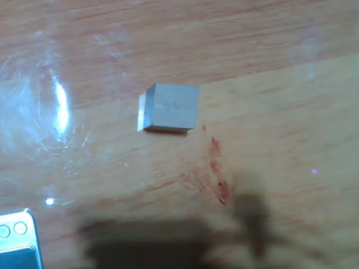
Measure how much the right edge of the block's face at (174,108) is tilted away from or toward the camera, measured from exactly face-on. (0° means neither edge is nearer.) 14 degrees away
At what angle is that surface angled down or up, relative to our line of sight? 6 degrees up
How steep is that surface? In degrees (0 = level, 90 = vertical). 1 degree
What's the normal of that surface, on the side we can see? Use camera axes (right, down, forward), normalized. x=0.25, y=-0.05, z=-0.97
